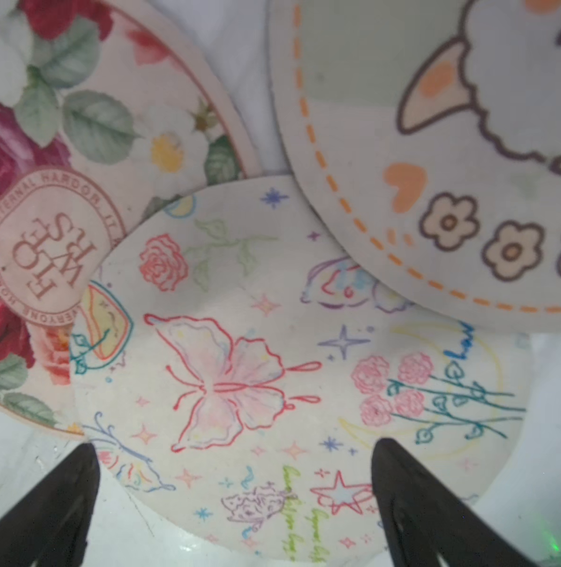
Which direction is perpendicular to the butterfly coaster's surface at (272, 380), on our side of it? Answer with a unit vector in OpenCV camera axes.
[-0.01, 0.32, -0.95]
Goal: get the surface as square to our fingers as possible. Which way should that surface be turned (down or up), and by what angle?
turn it 8° down
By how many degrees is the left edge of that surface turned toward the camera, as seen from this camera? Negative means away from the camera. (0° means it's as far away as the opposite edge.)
-3
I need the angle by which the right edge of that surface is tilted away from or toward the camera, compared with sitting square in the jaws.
8° toward the camera
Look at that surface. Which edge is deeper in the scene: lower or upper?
the lower edge
